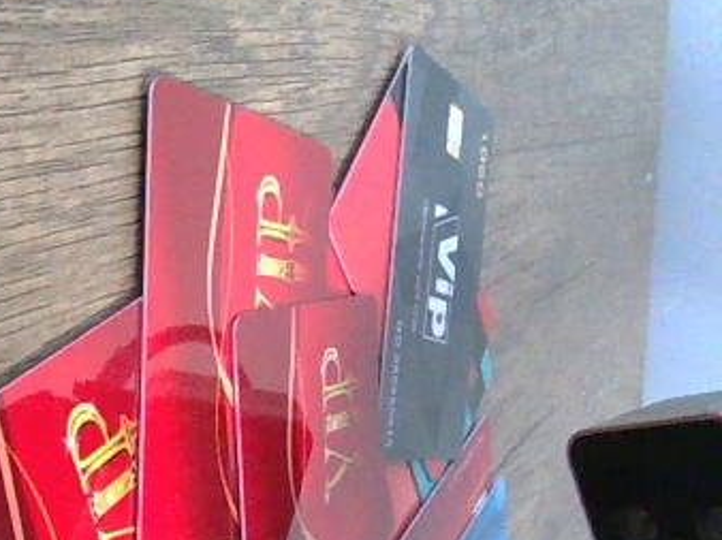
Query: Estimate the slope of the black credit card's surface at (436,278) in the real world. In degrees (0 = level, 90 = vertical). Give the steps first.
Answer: Normal (right, down, forward): x=0.91, y=-0.02, z=-0.40
Up: x=0.91, y=-0.02, z=-0.41
Result: 0°
